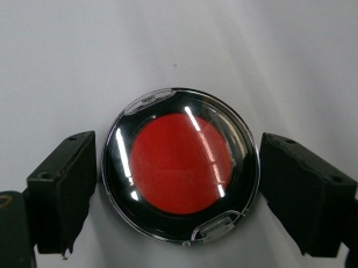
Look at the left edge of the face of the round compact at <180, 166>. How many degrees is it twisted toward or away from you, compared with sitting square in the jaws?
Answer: 1 degree away
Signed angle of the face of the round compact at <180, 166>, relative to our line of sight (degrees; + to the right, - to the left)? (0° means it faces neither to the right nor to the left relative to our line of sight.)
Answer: 5
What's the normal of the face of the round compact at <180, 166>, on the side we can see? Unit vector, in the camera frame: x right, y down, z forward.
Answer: [0.09, -0.25, -0.96]
